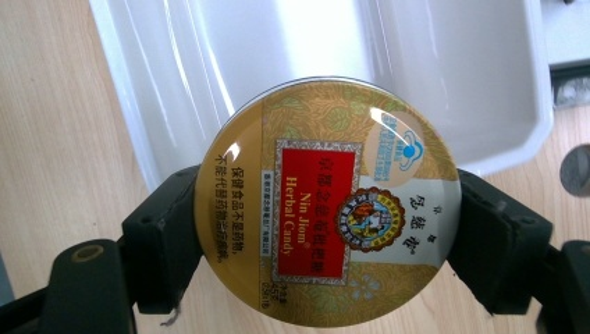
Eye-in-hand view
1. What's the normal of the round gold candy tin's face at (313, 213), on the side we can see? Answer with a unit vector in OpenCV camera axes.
(0.00, 0.23, -0.97)
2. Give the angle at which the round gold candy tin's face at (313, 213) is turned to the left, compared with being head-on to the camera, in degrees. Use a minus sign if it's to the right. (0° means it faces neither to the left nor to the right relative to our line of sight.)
-4
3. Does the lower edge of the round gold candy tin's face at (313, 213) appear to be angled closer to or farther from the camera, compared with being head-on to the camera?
farther from the camera
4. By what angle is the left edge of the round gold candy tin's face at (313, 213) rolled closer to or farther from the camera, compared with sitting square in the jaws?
0°
